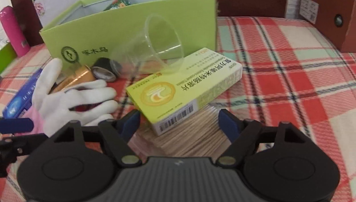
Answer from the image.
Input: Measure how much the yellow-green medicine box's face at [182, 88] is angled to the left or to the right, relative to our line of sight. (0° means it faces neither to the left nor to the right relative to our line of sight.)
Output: Left by 9 deg
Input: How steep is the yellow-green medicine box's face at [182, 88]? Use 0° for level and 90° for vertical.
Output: 5 deg
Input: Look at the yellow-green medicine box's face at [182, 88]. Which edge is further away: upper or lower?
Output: Upper
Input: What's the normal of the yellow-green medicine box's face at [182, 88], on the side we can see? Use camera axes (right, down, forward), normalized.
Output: [-0.13, -0.65, -0.75]
